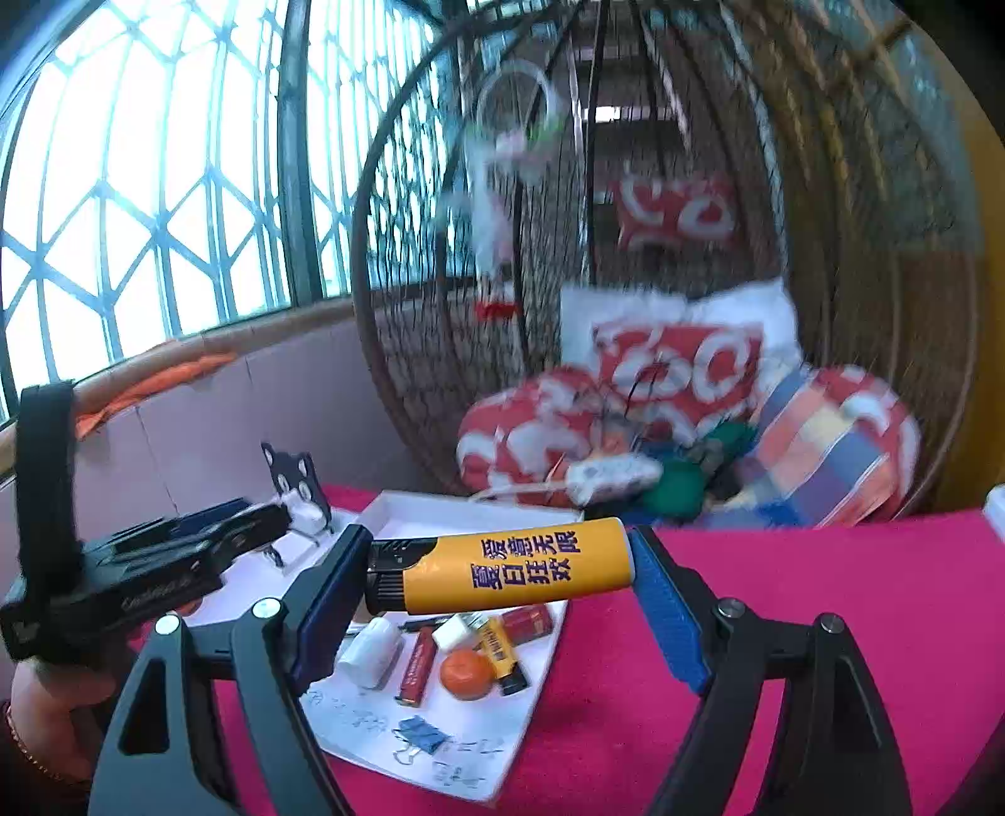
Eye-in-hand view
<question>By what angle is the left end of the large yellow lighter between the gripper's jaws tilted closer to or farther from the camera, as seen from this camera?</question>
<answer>2° closer</answer>
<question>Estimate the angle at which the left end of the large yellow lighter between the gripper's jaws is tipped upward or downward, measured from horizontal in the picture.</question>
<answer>6° down</answer>
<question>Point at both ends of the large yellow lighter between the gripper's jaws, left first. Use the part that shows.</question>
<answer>(364, 578) and (631, 551)</answer>
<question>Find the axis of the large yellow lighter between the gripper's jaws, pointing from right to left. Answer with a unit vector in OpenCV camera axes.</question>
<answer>[-0.99, 0.08, -0.09]</answer>
